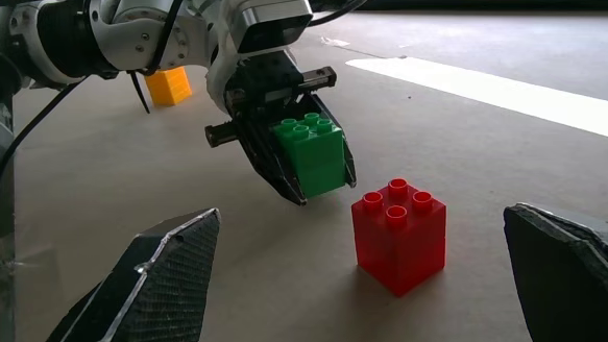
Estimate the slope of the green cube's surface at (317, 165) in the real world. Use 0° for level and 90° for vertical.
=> 86 deg
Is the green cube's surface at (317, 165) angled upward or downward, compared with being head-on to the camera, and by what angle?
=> 23 deg down
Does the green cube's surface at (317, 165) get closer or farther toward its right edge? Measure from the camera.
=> farther
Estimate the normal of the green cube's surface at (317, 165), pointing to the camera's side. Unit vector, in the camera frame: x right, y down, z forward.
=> (0.32, 0.37, -0.87)
